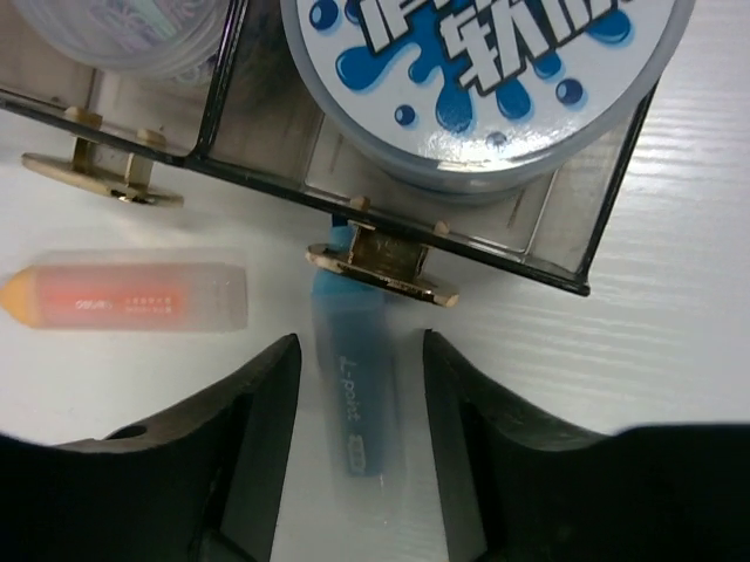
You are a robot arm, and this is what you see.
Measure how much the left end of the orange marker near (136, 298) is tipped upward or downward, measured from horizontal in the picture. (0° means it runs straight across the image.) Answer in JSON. {"direction": "up", "degrees": 1}
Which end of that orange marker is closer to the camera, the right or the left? Right.
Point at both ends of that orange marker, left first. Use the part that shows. (0, 297) and (246, 299)
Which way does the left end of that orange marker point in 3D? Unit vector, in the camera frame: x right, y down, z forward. (-1.00, 0.00, 0.09)
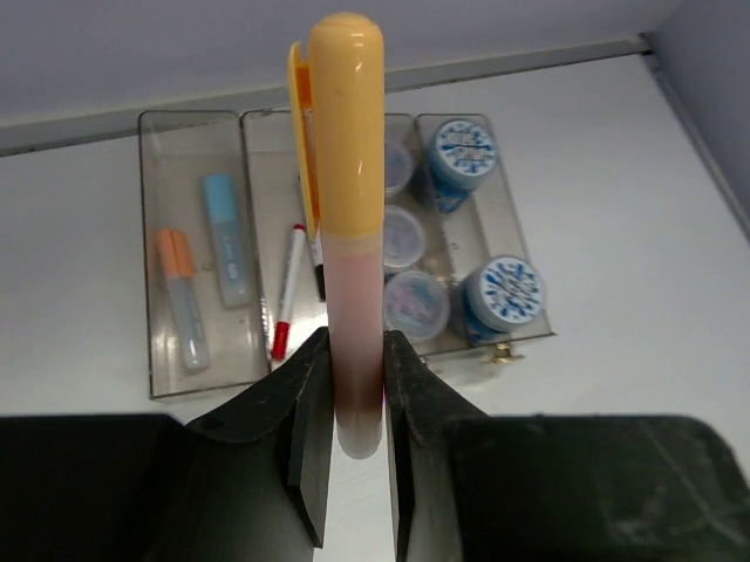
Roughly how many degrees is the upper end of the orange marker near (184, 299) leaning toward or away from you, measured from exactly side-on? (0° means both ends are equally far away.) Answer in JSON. {"direction": "away", "degrees": 6}
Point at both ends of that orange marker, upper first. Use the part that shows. (170, 228) and (197, 369)
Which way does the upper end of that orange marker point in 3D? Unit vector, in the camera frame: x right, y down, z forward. (-0.21, -0.97, 0.07)
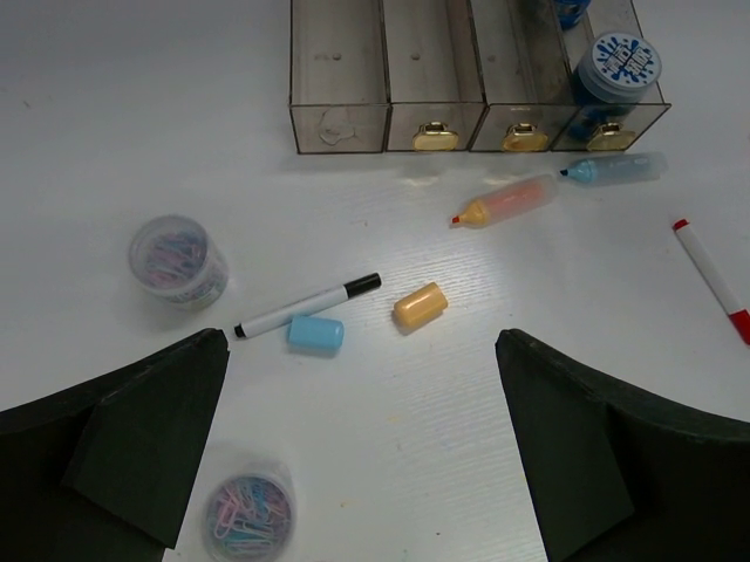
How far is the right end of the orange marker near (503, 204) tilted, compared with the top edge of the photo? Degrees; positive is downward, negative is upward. -20
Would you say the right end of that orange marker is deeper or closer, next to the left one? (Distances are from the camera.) Deeper.
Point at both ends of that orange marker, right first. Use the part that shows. (557, 184) and (452, 222)
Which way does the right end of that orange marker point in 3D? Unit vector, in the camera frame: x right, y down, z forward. (0.92, -0.35, 0.18)
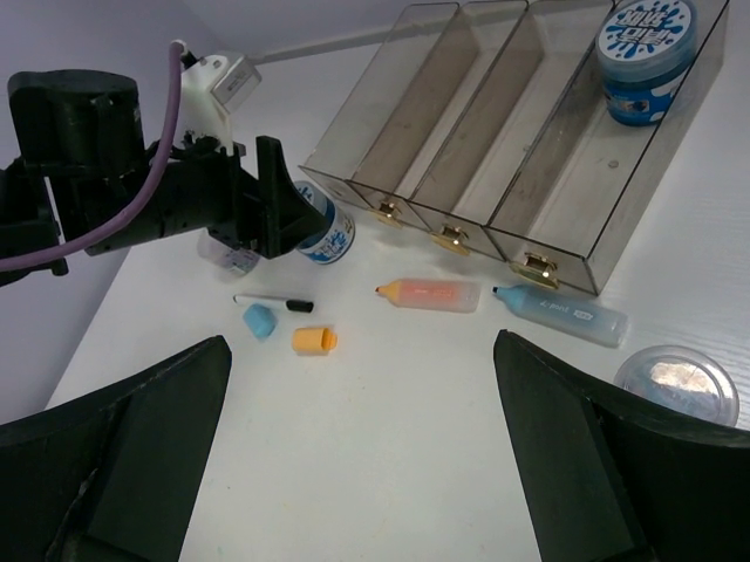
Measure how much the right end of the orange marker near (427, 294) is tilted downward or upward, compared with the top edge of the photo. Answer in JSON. {"direction": "down", "degrees": 5}
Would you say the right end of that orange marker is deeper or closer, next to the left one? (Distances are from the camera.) Closer.
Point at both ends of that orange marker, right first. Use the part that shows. (479, 299) and (376, 290)
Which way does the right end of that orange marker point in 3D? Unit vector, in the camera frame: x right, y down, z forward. (0.84, 0.06, -0.55)
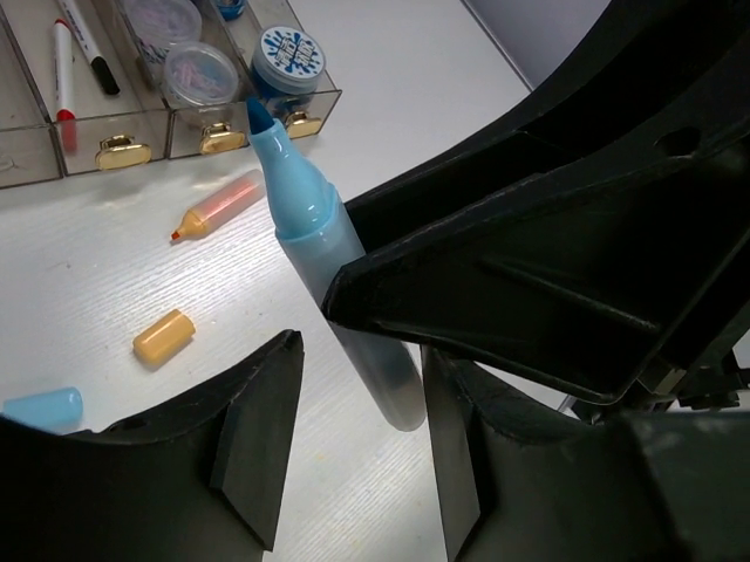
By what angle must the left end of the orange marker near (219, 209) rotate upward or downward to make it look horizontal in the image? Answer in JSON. {"turn": "up", "degrees": 35}
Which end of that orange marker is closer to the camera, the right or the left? Left.
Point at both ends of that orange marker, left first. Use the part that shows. (171, 242) and (265, 176)
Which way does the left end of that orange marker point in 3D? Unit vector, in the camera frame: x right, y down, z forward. (-0.59, 0.61, -0.53)
